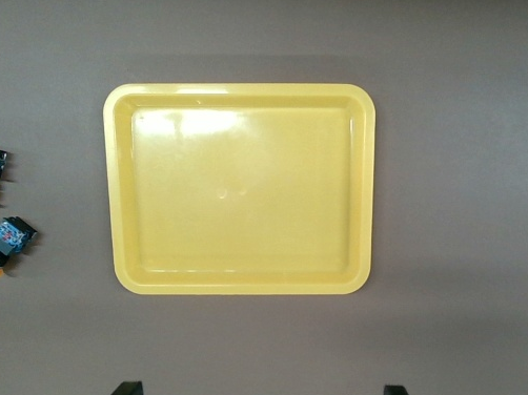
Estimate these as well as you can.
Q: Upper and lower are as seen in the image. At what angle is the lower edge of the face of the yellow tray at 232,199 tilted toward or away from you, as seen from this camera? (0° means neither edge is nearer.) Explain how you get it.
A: Normal (right, down, forward): [-0.06, 0.06, -1.00]
Result: away from me by 4 degrees
